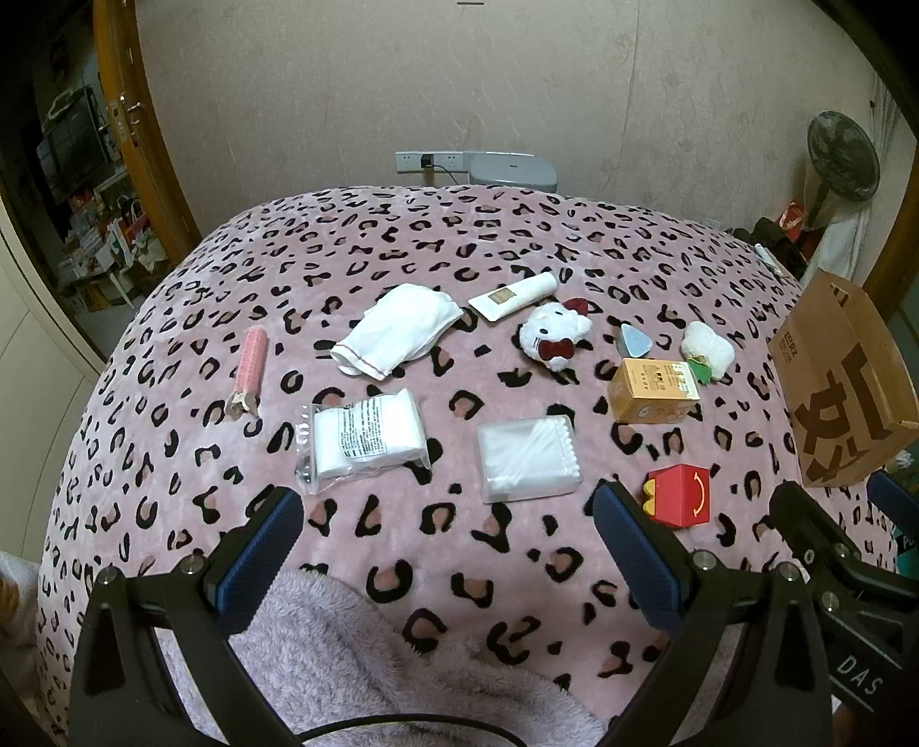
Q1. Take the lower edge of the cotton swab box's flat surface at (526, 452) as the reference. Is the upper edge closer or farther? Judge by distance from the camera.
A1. Farther.

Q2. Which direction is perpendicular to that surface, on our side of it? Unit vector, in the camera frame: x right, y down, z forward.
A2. x=-0.08, y=-0.60, z=-0.79

